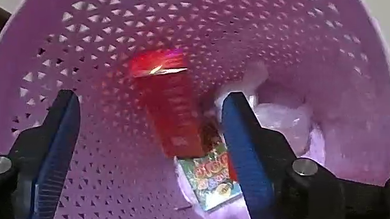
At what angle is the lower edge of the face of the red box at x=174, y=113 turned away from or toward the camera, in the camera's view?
45° away from the camera
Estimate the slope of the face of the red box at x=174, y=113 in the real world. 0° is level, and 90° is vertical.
55°
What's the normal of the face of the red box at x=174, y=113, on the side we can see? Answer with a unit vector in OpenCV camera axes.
[-0.03, 0.70, -0.71]
